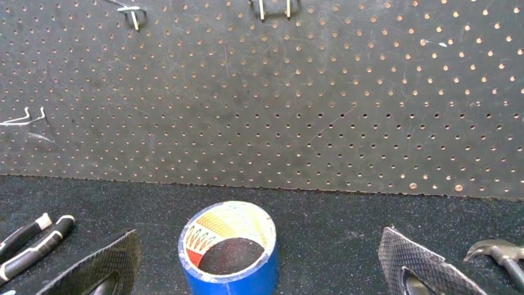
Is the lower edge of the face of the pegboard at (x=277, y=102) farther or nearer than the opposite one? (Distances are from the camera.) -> Farther.
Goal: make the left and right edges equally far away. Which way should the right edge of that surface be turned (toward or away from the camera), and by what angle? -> Turn it 7 deg away from the camera.
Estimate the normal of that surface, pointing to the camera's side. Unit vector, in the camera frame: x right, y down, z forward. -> x=-0.17, y=0.34, z=-0.92
